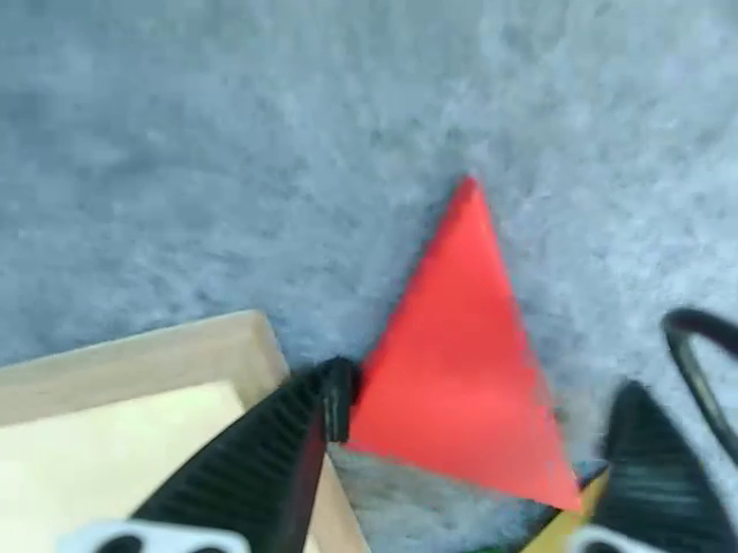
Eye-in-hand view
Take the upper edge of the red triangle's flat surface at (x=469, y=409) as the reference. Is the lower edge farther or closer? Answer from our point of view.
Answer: Farther.
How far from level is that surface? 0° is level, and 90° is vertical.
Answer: 6 deg.
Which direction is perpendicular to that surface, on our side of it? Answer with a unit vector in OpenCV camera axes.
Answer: x=-0.01, y=0.38, z=-0.93
